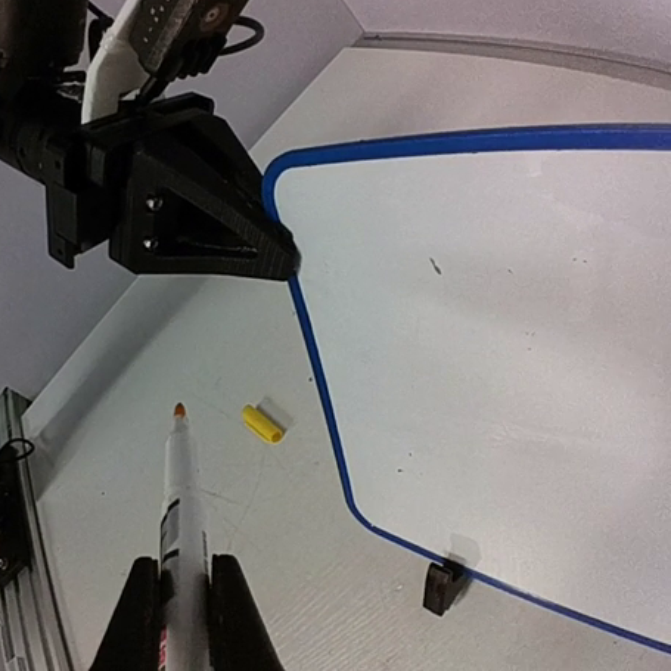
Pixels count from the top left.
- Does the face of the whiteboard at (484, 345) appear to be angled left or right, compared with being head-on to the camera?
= Left.
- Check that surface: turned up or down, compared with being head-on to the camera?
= Down.
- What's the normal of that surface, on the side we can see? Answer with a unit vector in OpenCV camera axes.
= [-0.58, 0.53, -0.62]
